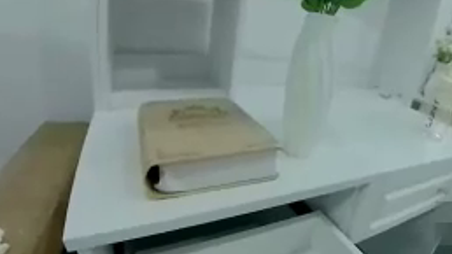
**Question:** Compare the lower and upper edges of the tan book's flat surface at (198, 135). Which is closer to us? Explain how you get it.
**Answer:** Normal (right, down, forward): (0.02, -0.93, -0.37)
Result: The lower edge

